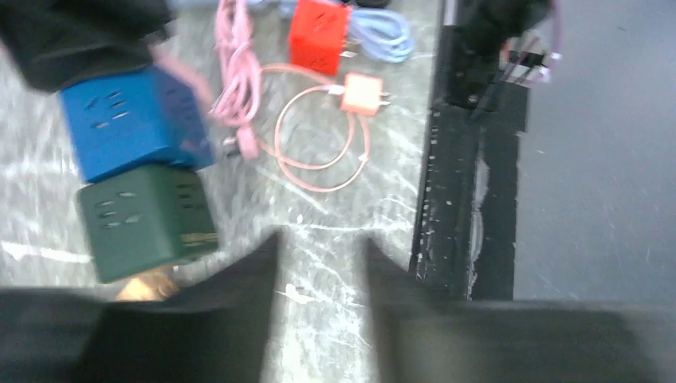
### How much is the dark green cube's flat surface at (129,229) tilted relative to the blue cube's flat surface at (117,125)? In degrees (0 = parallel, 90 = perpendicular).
4 deg.

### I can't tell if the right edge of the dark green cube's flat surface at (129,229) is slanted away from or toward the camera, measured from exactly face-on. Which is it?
Toward.

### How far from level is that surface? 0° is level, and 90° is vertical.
13 deg.

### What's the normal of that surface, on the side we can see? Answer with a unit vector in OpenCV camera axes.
[-0.07, -0.09, -0.99]

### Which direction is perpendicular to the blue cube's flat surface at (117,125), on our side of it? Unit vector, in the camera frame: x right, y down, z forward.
[-0.11, -0.03, -0.99]

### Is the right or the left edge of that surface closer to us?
Right.

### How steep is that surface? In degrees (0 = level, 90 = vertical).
16 deg.

